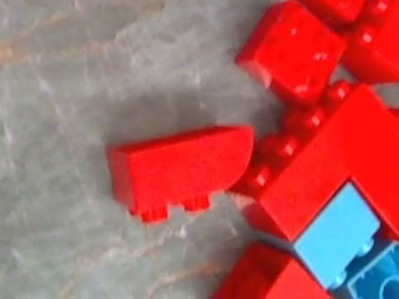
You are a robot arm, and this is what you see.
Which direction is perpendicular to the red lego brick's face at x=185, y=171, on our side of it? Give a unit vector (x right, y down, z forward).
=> [0.34, 0.05, -0.94]
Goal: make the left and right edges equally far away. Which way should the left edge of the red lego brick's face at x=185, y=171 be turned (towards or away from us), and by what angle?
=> turn it away from us by 19 deg
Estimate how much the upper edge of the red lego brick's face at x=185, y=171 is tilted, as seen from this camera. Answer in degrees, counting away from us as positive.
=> -5
